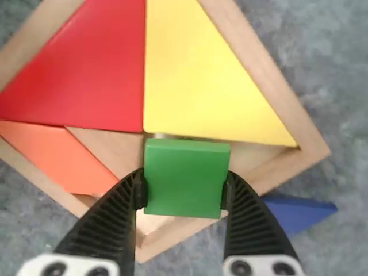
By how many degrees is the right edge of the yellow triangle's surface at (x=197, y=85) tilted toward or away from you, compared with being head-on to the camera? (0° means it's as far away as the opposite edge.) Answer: 3 degrees away
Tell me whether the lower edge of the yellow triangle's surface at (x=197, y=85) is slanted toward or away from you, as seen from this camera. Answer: Away
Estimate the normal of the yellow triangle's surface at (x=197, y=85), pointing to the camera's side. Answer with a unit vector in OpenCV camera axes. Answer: [0.01, 0.44, -0.90]
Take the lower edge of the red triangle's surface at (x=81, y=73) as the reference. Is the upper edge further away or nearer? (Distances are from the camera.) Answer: Nearer
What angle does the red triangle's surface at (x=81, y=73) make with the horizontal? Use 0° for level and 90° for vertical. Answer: 2 degrees
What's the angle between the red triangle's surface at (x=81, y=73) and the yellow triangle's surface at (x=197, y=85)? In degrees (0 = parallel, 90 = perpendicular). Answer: 2 degrees
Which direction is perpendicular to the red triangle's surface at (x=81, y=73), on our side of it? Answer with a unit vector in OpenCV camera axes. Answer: [-0.02, 0.44, -0.90]
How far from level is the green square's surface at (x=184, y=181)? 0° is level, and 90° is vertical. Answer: 5 degrees
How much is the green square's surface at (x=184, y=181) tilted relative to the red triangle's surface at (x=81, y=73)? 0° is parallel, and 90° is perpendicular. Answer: 4 degrees
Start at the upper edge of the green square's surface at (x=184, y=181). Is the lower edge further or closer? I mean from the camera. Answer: Further
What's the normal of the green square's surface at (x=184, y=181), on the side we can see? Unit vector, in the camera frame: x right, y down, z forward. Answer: [-0.02, 0.38, -0.92]
